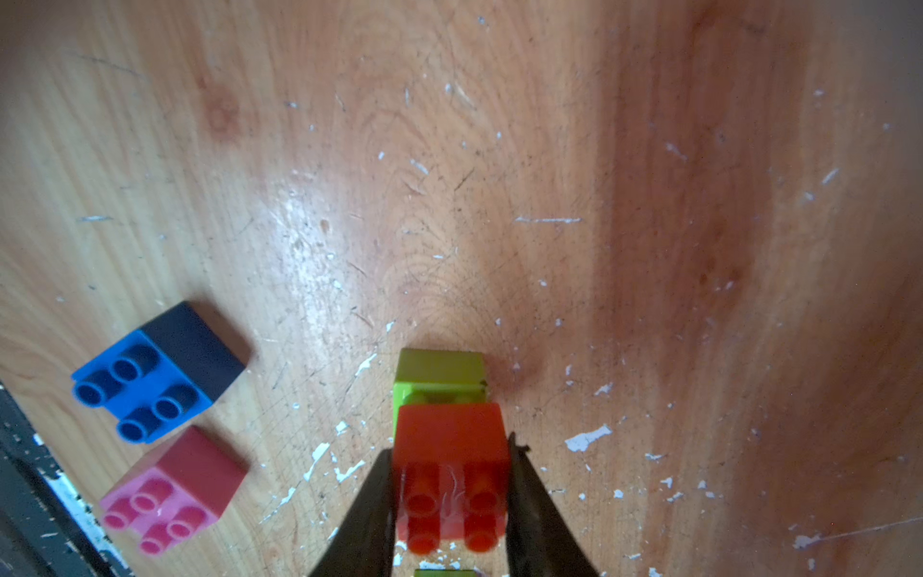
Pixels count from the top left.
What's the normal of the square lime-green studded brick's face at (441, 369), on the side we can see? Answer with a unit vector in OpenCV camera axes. x=0.07, y=-0.91, z=-0.41
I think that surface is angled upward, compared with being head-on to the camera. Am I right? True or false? true
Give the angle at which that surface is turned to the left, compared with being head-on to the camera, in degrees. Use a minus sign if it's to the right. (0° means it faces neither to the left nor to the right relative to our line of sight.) -4
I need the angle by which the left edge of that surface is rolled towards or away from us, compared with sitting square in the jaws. towards by 3°
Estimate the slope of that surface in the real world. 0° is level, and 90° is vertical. 87°
